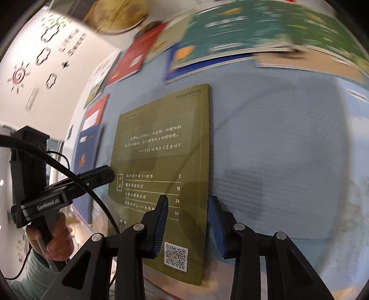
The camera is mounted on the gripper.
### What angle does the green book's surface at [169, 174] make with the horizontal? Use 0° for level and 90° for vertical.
2 degrees.

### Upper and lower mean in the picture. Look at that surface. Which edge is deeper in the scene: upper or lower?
The upper edge.

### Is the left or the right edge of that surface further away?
The left edge.

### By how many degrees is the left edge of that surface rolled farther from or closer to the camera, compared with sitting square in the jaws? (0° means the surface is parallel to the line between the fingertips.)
Farther from the camera by 32 degrees.

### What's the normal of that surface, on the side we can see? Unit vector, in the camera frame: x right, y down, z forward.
[-0.54, -0.27, -0.80]

